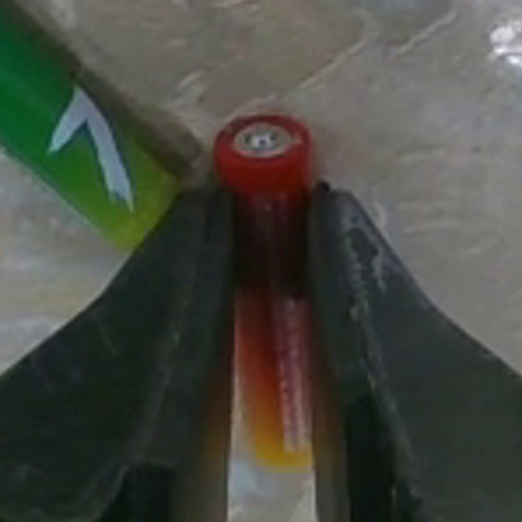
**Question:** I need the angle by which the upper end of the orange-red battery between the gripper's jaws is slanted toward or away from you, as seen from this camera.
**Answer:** Toward by 32°

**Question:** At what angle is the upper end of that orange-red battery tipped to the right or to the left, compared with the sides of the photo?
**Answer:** Left by 2°

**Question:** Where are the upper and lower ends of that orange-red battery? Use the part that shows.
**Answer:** (267, 113) and (277, 472)

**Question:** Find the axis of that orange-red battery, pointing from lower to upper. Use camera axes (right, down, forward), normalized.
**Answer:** x=-0.03, y=-0.87, z=-0.50

